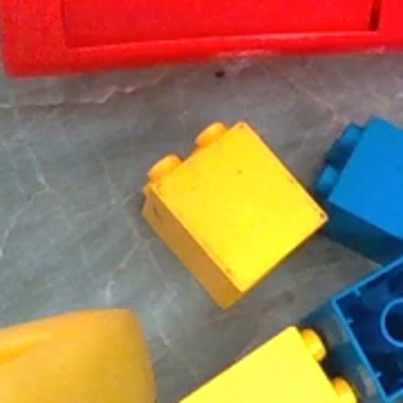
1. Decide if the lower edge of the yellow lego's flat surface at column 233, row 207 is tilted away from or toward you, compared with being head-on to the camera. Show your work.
Normal (right, down, forward): (0.10, -0.25, -0.96)
Result: Toward.
